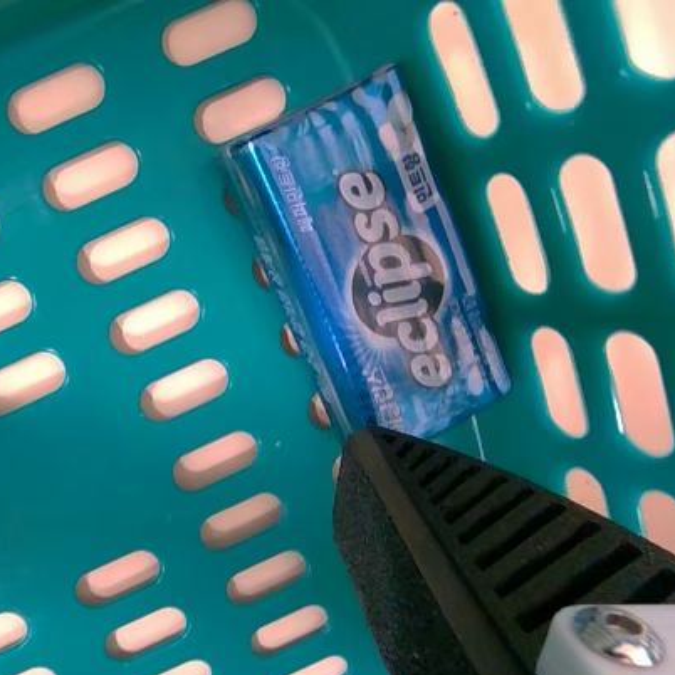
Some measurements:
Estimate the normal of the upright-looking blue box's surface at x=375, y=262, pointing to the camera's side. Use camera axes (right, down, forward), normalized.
[0.38, 0.12, -0.92]
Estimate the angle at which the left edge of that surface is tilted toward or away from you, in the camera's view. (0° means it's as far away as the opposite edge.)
toward by 26°
